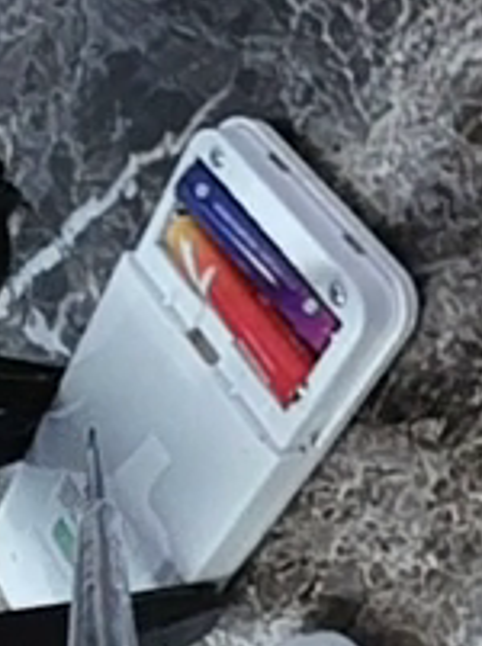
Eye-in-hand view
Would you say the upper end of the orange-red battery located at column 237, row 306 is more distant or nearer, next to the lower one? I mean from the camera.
more distant
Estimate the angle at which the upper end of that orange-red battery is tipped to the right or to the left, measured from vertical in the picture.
to the left by 39 deg
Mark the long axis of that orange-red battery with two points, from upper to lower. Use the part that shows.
column 168, row 221 and column 306, row 391
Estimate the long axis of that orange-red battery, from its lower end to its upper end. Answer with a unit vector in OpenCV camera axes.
(-0.55, -0.68, 0.49)
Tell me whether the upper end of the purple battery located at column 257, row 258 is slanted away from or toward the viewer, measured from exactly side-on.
away from the viewer
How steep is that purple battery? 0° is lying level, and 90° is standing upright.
3 deg
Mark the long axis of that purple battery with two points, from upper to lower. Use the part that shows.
column 183, row 172 and column 331, row 345
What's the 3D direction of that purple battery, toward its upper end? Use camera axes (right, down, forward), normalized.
(-0.58, -0.71, 0.41)
